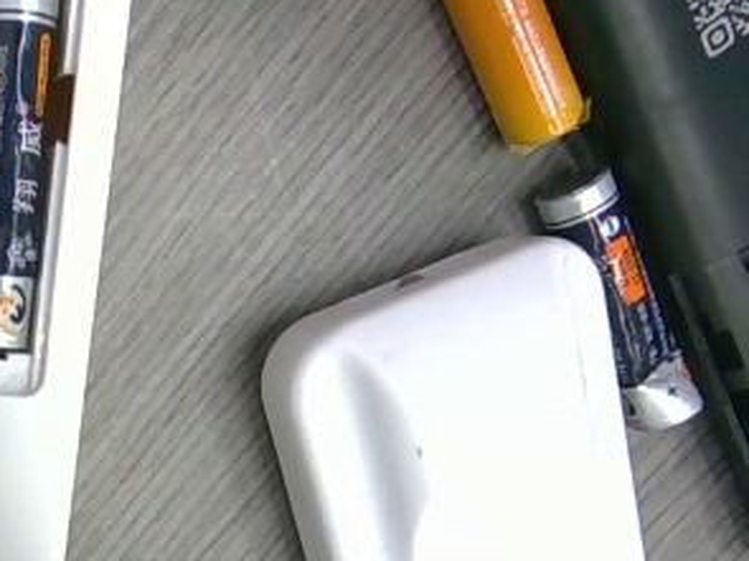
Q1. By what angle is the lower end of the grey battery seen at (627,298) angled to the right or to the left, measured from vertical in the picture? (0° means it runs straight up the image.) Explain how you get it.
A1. Ends: lower (678,424); upper (576,173)
Result: to the right by 22°

